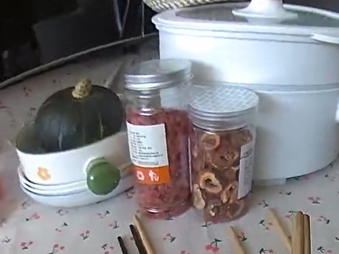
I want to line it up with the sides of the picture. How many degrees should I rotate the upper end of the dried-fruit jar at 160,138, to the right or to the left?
Turn it 2 degrees right
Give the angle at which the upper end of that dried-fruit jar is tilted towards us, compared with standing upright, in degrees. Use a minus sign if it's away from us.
-4
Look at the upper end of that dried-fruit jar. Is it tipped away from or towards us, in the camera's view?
Towards
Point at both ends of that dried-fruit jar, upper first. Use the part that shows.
160,59 and 165,218
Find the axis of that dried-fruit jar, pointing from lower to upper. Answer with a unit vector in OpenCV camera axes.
x=-0.05, y=-0.94, z=-0.33
